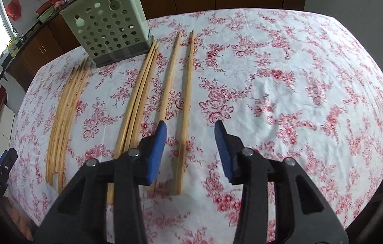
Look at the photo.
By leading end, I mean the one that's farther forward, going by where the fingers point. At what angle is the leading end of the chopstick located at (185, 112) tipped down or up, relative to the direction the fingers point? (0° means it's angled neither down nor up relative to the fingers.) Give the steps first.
Ends: upper (194, 29); lower (178, 194)
Axis, lower to upper (right, down, forward): (0.07, -0.91, 0.40)
Fingers: (-0.01, -0.47, 0.89)
Result: up by 39 deg
